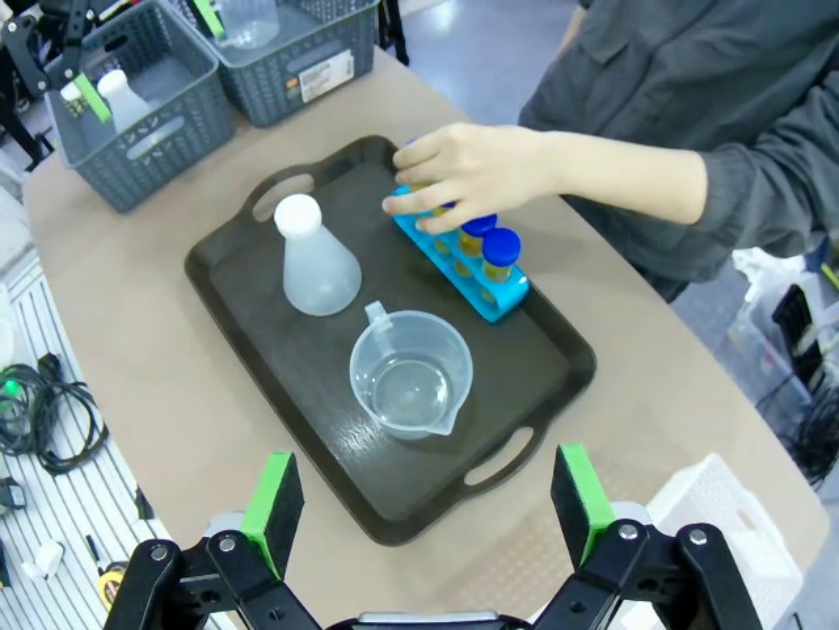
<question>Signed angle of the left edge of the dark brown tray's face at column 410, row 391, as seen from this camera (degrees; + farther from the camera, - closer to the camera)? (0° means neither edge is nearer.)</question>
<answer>0</answer>
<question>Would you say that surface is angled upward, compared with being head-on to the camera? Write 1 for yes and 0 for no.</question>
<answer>1</answer>
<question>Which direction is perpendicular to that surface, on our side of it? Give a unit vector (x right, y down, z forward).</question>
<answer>x=0.02, y=-0.36, z=-0.93</answer>
